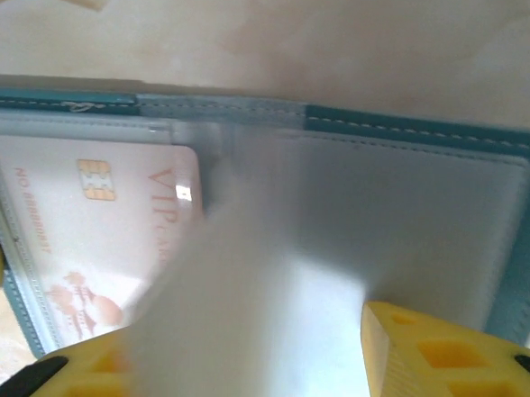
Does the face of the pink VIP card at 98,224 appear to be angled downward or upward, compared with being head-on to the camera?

down

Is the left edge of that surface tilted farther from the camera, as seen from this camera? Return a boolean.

true

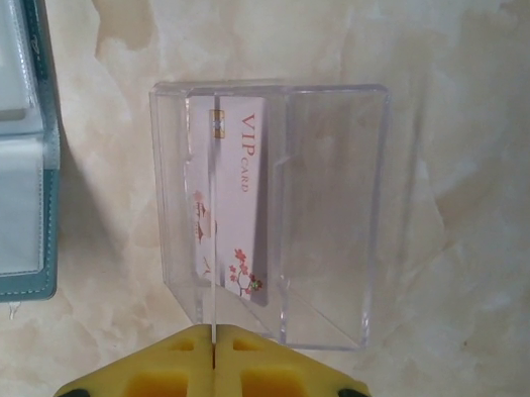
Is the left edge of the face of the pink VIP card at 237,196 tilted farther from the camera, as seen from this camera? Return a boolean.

true

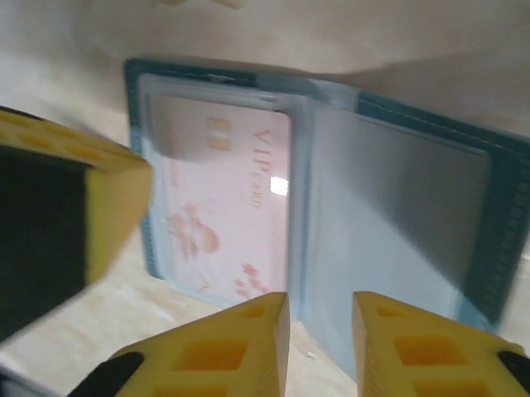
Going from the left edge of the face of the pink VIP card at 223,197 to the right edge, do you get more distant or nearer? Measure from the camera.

nearer

